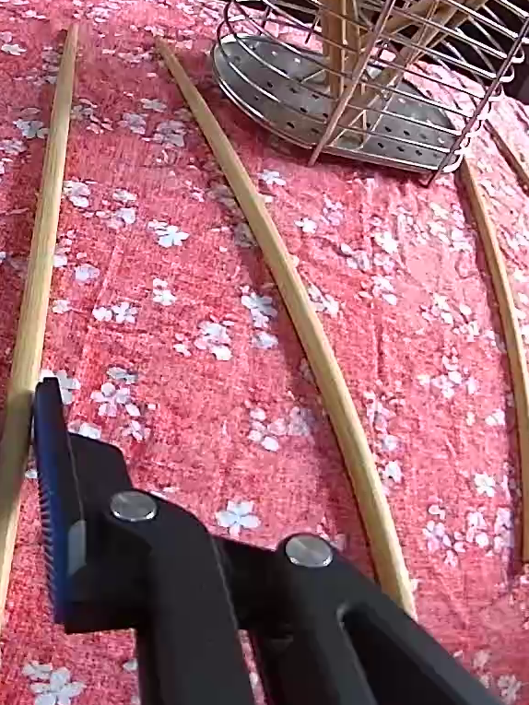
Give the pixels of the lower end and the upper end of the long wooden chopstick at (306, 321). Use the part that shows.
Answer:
(402, 620) and (158, 39)
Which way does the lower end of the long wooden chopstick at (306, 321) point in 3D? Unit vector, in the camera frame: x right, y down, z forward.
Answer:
x=0.34, y=0.86, z=-0.37
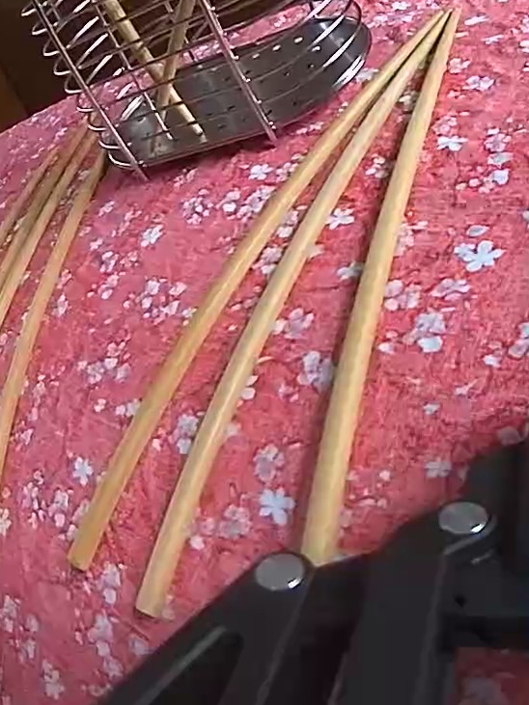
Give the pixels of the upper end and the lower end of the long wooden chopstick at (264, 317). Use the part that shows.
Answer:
(431, 37) and (147, 615)
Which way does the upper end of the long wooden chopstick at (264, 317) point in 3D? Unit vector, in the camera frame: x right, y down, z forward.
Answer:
x=0.43, y=-0.85, z=0.29
